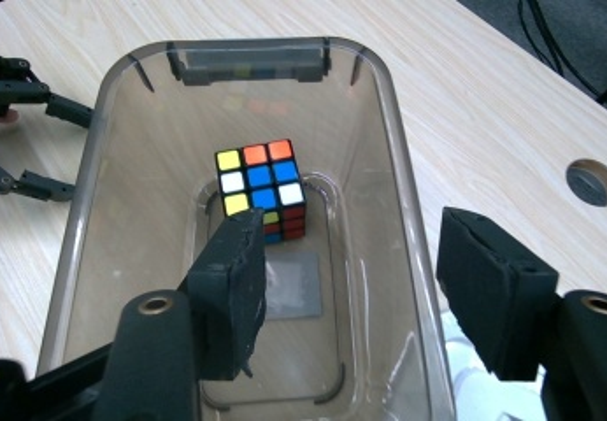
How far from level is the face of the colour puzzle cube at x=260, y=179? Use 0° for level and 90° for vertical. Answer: 3°.
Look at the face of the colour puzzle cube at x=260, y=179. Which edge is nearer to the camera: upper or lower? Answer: The lower edge.
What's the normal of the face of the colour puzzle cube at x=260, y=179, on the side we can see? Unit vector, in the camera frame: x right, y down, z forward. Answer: (-0.02, -0.46, -0.89)
